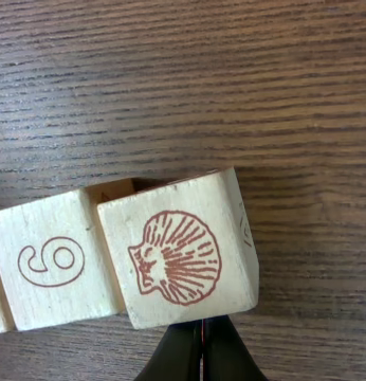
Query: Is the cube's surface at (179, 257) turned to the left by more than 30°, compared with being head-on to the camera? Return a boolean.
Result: false
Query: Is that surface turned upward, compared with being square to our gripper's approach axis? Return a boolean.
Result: true
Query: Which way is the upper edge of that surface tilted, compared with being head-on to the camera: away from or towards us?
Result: towards
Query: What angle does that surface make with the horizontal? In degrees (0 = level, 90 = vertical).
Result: 1°
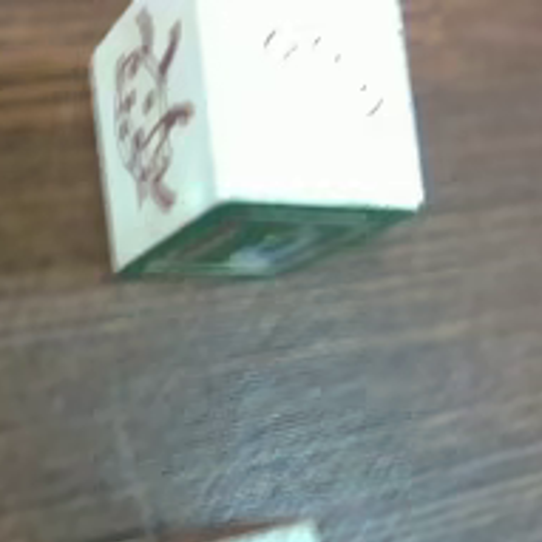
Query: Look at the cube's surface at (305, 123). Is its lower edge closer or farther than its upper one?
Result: closer
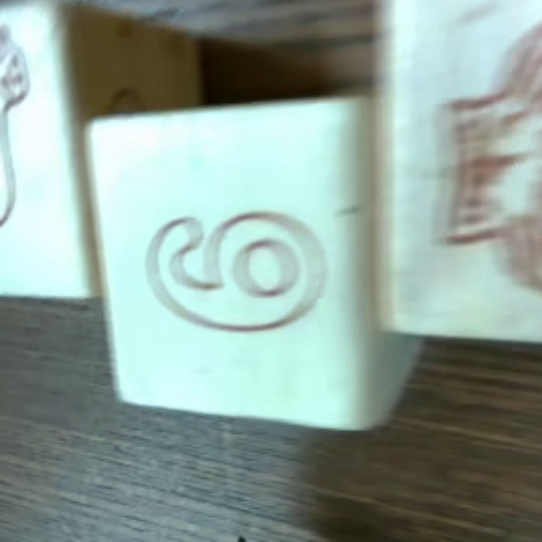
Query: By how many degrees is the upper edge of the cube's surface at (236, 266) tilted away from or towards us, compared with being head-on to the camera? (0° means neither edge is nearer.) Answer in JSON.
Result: {"direction": "towards", "degrees": 12}
